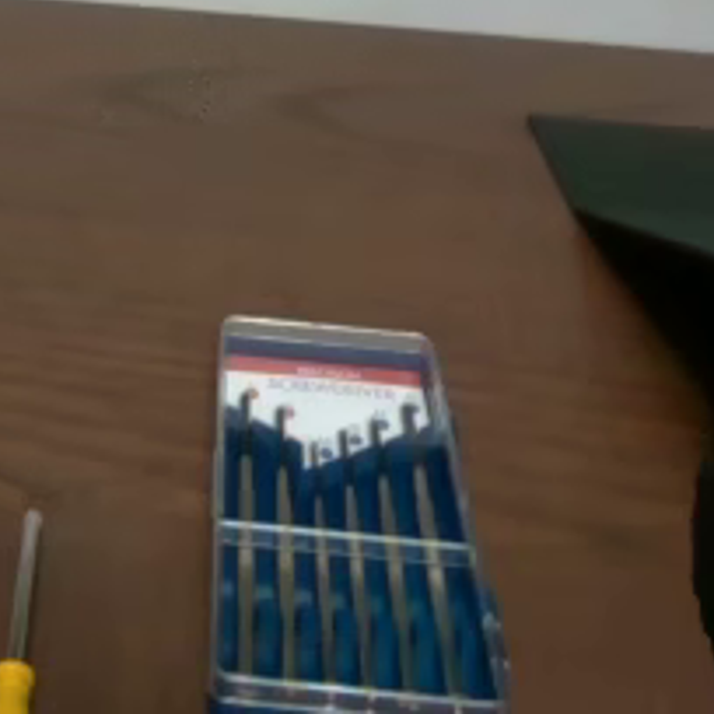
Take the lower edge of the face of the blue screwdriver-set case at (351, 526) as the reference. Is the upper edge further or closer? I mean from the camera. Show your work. Normal (right, down, forward): (0.15, -0.80, -0.58)
Result: further
